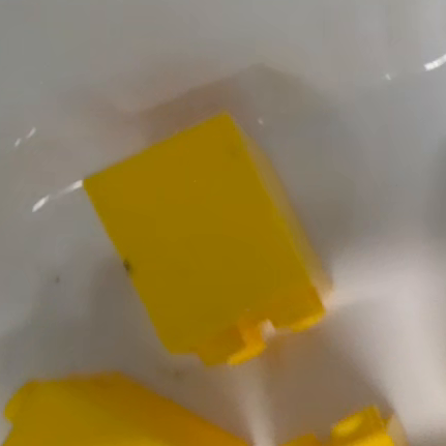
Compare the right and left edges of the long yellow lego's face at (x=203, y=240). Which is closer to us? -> The right edge
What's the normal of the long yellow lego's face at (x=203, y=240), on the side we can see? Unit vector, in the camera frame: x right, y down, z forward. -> [-0.29, -0.12, -0.95]
